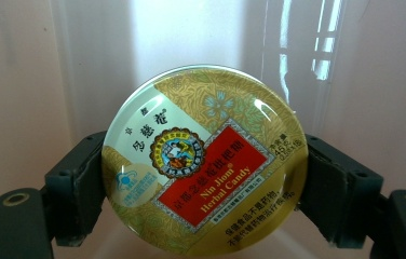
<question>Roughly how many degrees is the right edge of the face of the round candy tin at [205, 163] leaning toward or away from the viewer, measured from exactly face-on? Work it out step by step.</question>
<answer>Normal (right, down, forward): (0.11, 0.24, -0.96)
Result: Away from the viewer by 7 degrees.</answer>
